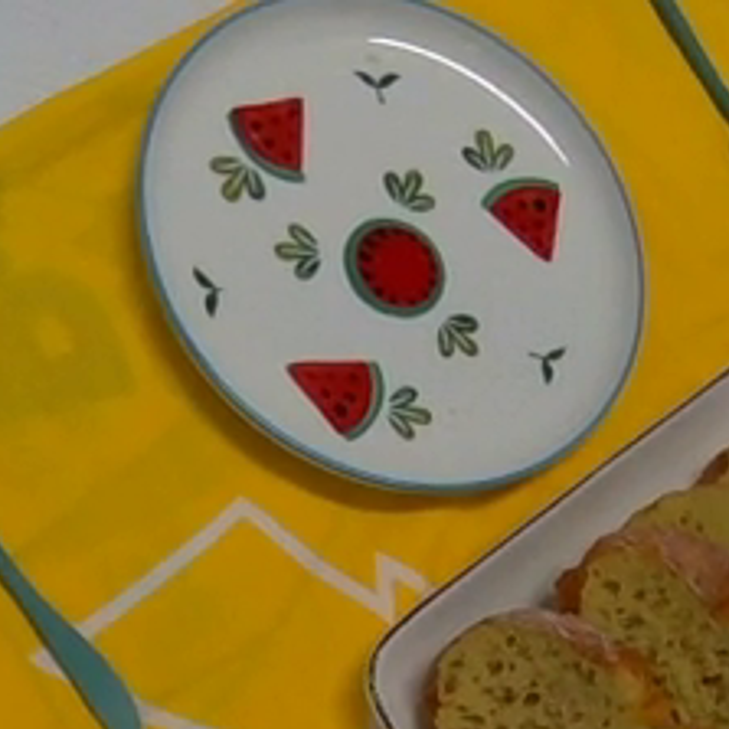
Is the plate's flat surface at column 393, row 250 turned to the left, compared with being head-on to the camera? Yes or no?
no
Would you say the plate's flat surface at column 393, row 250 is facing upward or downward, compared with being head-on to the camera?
upward
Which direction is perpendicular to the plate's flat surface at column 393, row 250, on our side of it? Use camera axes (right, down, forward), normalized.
x=0.32, y=-0.44, z=-0.84
